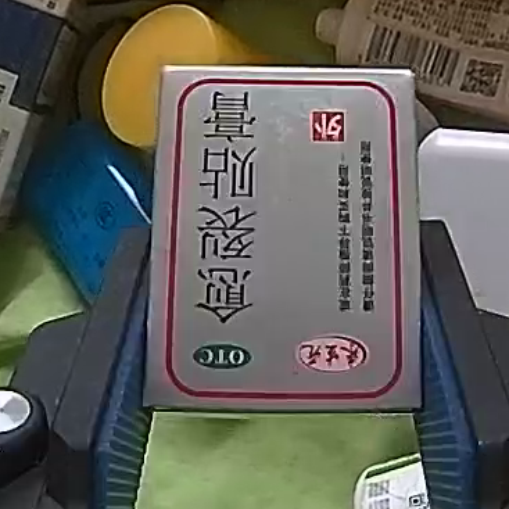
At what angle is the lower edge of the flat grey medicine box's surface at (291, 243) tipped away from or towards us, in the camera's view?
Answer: 15 deg towards us
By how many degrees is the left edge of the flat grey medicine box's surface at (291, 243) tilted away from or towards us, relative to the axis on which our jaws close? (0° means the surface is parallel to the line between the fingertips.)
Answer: 1 deg away from us
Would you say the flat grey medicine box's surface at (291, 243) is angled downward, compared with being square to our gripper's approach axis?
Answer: nope
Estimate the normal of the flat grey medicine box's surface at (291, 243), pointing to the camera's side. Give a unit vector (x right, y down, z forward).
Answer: [-0.03, -0.25, -0.97]
